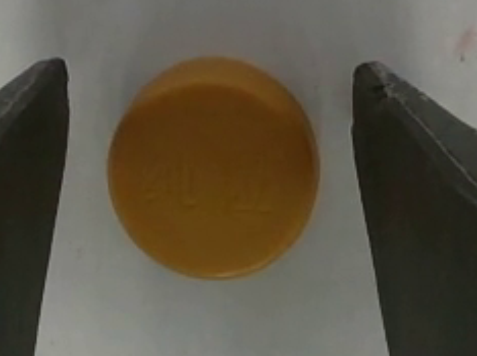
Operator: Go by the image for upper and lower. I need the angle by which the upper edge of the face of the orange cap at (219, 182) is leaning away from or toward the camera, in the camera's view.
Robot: toward by 18°
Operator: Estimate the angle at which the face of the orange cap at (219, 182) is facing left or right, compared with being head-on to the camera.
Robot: left by 6°
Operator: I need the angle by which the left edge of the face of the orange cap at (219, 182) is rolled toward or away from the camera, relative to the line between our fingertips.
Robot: away by 5°
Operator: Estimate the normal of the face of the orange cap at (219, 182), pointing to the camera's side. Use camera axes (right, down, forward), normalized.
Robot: x=-0.07, y=0.30, z=-0.95
